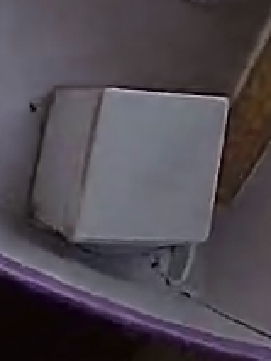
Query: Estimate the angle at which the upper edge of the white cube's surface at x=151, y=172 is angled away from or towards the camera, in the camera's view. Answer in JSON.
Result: {"direction": "towards", "degrees": 5}
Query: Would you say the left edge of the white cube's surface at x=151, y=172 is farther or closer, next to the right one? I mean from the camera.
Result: closer
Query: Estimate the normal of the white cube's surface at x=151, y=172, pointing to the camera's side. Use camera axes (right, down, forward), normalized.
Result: x=0.31, y=0.10, z=-0.95
